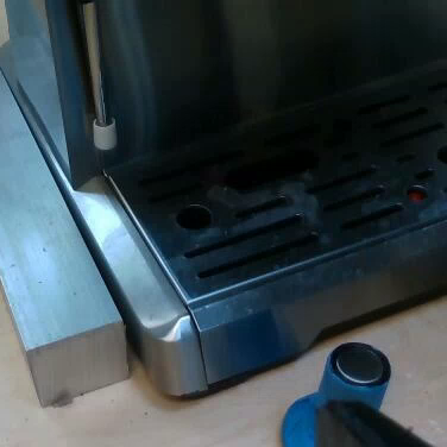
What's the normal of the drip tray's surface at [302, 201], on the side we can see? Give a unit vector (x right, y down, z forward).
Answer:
(0.03, -0.72, -0.69)
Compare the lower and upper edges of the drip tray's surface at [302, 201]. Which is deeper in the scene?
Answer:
upper
